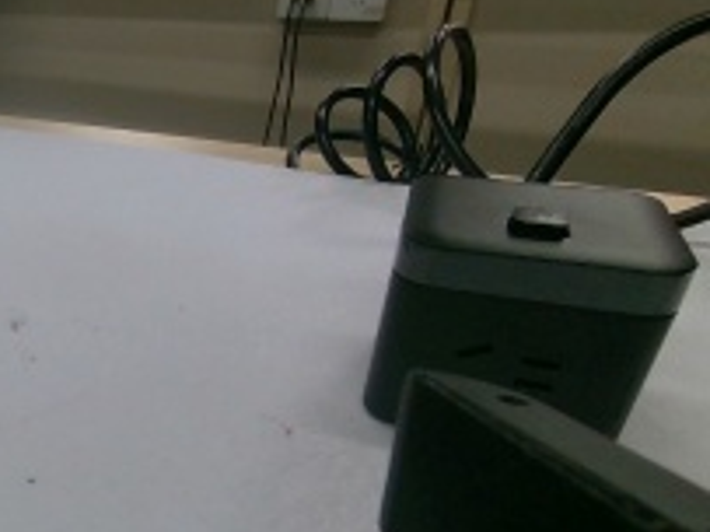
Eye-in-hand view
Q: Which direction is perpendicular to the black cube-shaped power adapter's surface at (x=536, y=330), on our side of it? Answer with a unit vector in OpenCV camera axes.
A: (-0.09, 0.38, -0.92)
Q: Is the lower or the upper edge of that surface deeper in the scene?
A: the lower edge
